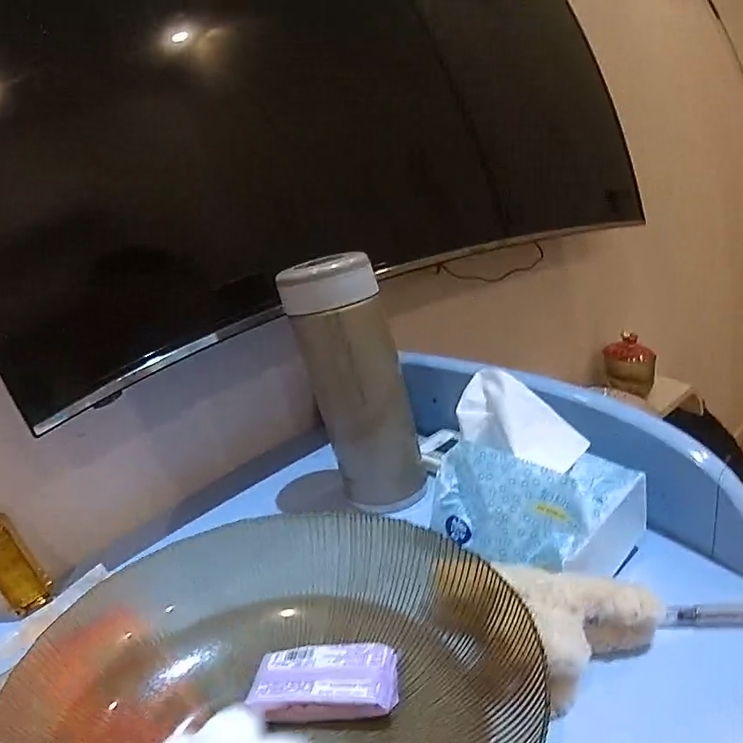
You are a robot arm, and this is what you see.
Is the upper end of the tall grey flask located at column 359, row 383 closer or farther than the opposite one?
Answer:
closer
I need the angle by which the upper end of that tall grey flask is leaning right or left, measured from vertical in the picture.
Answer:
15° left
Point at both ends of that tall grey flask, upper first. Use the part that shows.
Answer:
column 322, row 257 and column 390, row 511
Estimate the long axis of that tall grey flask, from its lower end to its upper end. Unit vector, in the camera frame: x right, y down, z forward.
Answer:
[-0.21, -0.92, -0.32]
